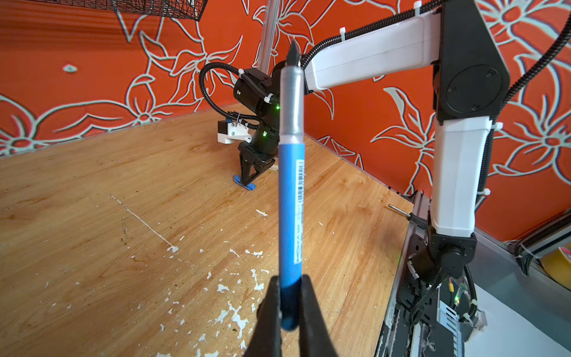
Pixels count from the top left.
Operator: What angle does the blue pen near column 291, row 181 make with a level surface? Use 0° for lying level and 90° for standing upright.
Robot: 53 deg
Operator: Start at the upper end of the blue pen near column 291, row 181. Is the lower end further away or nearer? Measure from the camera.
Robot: further away
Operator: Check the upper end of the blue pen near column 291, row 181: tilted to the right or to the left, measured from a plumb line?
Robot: to the left
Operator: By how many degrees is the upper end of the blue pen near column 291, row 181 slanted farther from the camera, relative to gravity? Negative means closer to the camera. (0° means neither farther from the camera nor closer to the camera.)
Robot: 32
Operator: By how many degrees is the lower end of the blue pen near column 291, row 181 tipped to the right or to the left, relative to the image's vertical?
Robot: 1 deg to the left
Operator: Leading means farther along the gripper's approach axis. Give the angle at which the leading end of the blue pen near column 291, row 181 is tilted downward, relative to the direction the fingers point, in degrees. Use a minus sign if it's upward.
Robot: -68
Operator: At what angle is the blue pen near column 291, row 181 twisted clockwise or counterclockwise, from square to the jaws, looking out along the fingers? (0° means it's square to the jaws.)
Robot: 1 deg clockwise
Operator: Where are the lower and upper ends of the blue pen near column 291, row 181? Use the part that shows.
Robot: column 289, row 330 and column 294, row 41
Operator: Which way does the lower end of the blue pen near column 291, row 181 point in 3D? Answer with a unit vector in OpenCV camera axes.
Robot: [-0.01, 0.99, 0.12]
